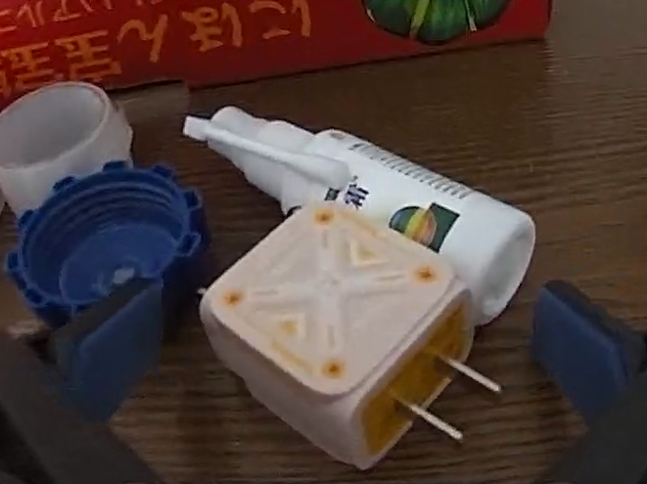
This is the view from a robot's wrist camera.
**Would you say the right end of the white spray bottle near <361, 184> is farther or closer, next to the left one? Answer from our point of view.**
closer

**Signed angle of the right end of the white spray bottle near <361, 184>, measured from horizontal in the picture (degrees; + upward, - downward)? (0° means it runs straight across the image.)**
-22

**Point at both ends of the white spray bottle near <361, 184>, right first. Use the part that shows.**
<535, 252> and <189, 114>

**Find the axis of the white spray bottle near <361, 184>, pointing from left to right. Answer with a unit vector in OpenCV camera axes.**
(0.77, 0.36, -0.53)

